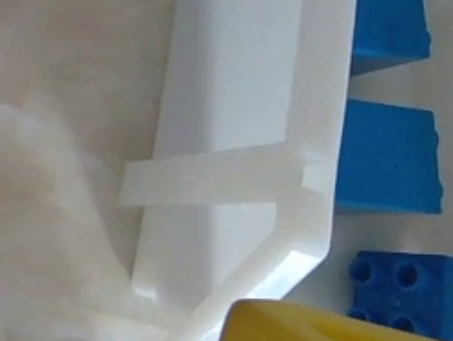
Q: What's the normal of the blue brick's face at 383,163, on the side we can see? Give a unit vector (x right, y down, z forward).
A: x=0.59, y=-0.07, z=-0.81
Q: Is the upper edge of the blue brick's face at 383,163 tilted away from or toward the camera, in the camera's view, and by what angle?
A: Away from the camera by 7°
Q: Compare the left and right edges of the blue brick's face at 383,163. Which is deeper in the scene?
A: The right edge
